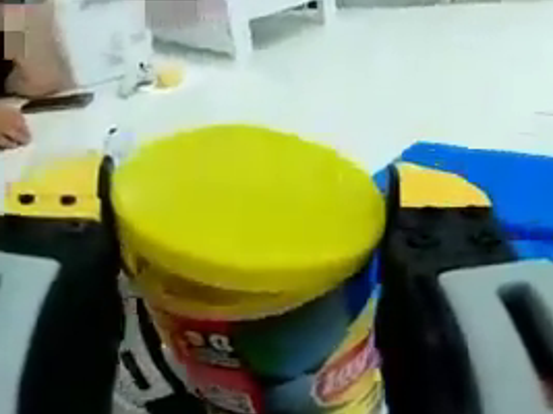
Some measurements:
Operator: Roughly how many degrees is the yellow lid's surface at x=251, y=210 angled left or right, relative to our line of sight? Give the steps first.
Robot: Normal (right, down, forward): [0.10, -0.69, -0.72]
Result: Right by 6 degrees.
